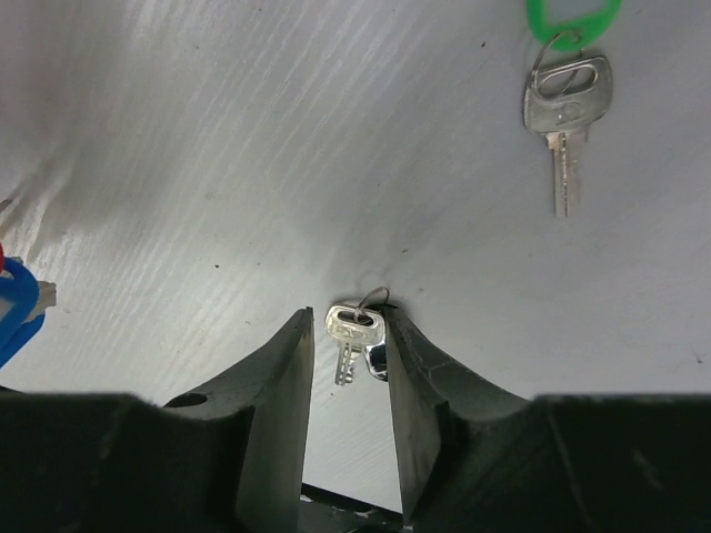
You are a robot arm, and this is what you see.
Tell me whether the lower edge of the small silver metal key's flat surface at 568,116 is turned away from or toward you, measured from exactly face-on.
away
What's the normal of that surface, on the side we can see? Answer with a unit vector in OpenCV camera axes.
(0.03, 0.63, -0.78)
